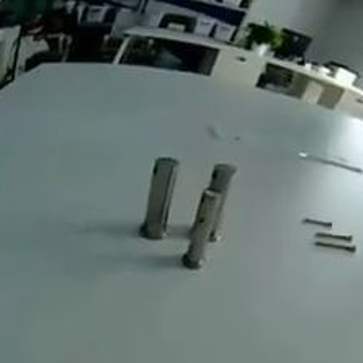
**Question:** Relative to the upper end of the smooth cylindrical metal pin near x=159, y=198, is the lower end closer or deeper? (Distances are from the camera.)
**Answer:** Deeper.

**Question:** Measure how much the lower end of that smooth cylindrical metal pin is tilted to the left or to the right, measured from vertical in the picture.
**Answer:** To the left by 11°.

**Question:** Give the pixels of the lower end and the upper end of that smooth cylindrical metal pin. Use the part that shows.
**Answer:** x=152, y=238 and x=168, y=158

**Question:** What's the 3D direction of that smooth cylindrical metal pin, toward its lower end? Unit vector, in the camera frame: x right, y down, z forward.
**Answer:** [-0.19, 0.89, 0.41]

